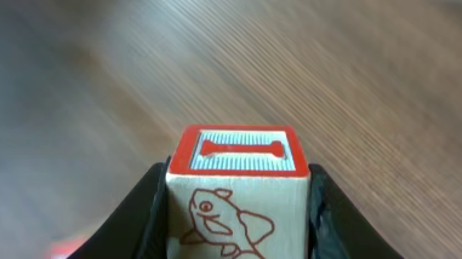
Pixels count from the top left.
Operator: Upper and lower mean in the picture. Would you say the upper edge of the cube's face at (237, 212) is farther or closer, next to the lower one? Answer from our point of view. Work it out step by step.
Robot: Normal (right, down, forward): [-0.01, 0.39, -0.92]
Result: closer
